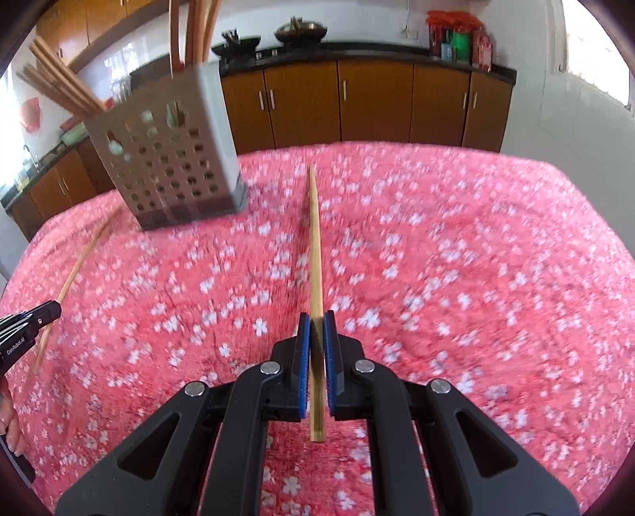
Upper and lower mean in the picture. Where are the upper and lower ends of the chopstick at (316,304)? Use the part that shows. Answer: (313,164) and (320,442)
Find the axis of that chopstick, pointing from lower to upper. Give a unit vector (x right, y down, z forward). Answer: x=-0.02, y=-0.72, z=0.70
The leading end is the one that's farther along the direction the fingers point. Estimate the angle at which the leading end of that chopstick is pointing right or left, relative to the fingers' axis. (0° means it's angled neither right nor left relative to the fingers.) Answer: Left by 1 degree
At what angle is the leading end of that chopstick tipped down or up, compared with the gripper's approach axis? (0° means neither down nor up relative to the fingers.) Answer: Up by 31 degrees
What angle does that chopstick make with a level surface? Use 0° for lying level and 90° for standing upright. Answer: 2 degrees
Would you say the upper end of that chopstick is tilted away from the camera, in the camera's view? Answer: Yes
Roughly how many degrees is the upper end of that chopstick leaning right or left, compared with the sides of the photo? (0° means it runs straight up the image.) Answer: Left by 1 degree
